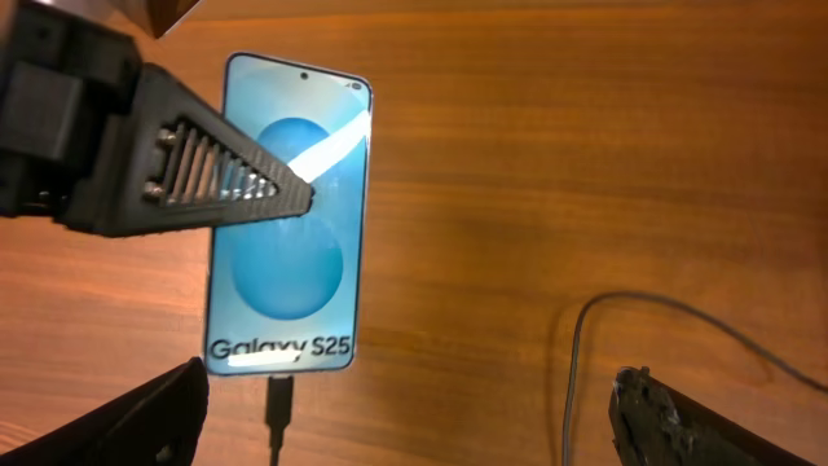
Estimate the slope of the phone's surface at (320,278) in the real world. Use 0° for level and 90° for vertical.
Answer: 40°
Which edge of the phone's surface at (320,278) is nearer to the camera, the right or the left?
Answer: Left
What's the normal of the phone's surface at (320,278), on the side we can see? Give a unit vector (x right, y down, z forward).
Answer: [0.38, 0.02, -0.92]
